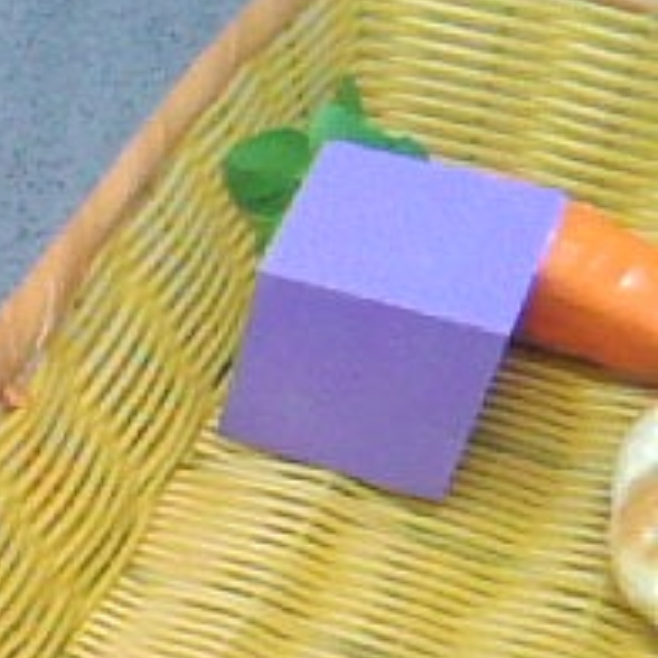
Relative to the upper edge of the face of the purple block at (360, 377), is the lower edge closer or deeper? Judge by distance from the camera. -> Deeper.
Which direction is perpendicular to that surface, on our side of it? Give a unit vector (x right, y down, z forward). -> [-0.24, 0.59, -0.77]
